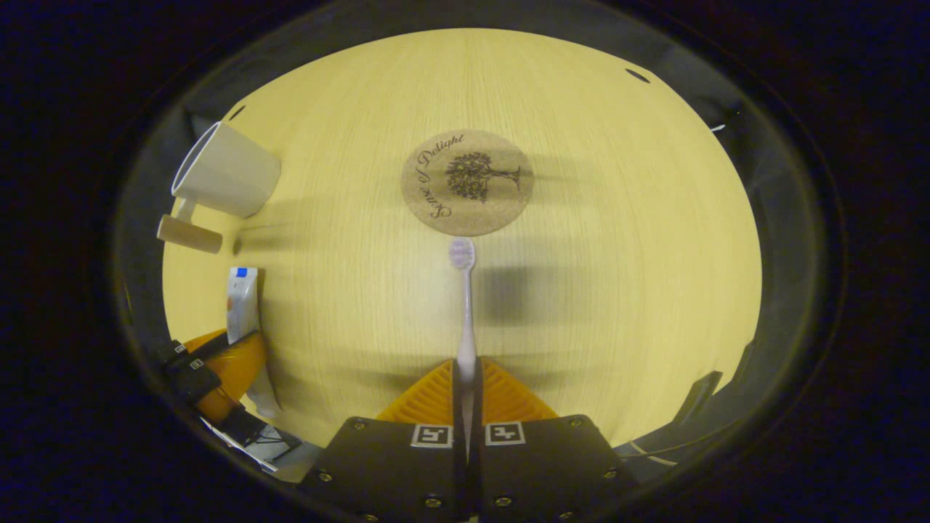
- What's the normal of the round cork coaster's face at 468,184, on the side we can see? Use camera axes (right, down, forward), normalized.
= [-0.09, -0.13, -0.99]
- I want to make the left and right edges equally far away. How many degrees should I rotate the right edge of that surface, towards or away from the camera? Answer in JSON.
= {"turn": "away", "degrees": 5}
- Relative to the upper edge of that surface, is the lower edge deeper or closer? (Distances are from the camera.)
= Closer.
